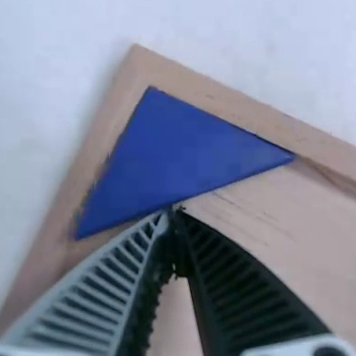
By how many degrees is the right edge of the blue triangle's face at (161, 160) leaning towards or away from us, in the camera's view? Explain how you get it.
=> Normal (right, down, forward): (-0.01, -0.05, -1.00)
Result: Towards by 3°
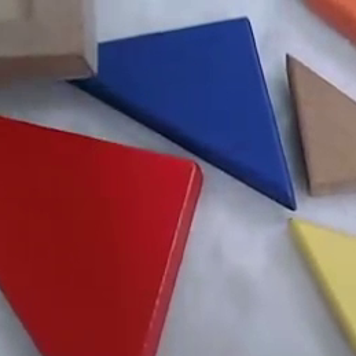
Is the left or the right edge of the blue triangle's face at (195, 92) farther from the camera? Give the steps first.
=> Normal (right, down, forward): (-0.18, -0.28, -0.94)
Result: Left
